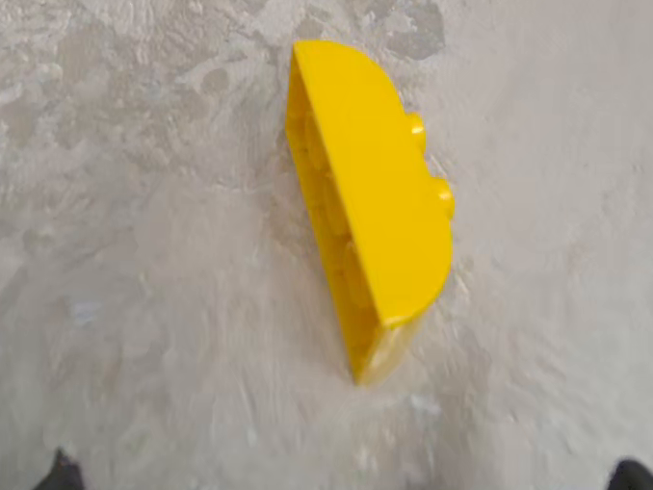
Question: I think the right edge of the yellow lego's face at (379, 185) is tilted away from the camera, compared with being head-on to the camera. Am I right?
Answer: yes

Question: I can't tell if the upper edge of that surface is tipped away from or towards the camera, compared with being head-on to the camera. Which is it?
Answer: away from the camera

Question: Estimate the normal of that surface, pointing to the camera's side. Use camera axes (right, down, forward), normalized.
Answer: [0.08, -0.45, -0.89]

